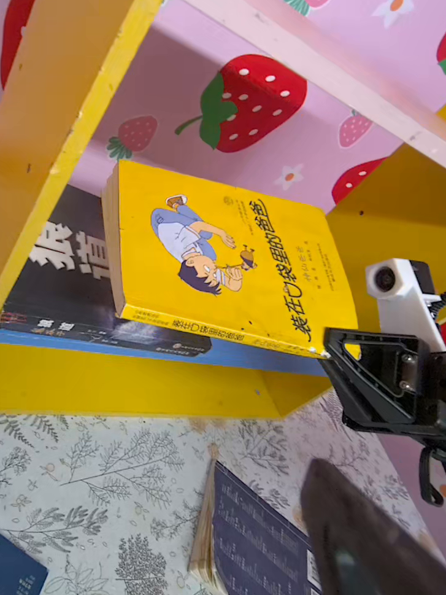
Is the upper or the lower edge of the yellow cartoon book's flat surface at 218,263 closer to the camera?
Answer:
Lower
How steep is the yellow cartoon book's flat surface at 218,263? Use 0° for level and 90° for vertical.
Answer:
17°
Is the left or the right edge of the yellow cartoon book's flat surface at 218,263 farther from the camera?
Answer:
Right
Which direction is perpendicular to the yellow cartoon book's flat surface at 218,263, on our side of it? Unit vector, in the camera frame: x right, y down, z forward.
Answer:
[0.48, -0.45, -0.75]
